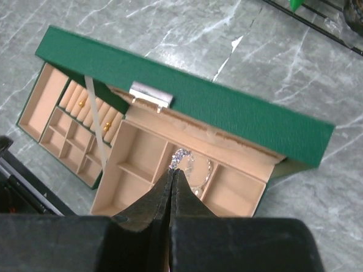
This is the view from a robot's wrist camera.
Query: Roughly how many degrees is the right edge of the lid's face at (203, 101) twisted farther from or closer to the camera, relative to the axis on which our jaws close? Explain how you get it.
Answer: Normal (right, down, forward): [-0.19, -0.20, -0.96]
Line between the fingertips: [1.00, 0.00, -0.02]
Result: closer to the camera by 10°
